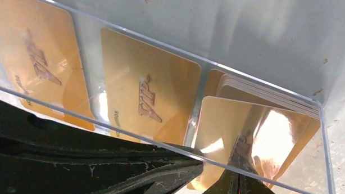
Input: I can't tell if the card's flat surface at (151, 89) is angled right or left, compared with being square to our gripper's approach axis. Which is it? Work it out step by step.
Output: Normal (right, down, forward): [-0.41, 0.43, -0.80]
Fingers: [0.19, -0.67, 0.72]
Result: Left.
